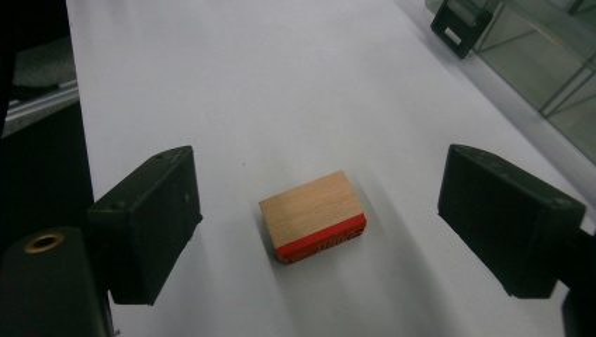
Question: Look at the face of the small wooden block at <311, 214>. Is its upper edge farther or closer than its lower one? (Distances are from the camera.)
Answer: farther

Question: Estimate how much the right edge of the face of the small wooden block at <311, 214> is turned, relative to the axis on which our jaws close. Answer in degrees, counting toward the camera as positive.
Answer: 5

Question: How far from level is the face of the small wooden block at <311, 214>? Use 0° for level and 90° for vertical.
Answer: 1 deg

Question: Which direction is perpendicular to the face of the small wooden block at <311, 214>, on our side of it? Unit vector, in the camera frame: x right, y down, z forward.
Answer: [-0.07, -0.48, -0.88]

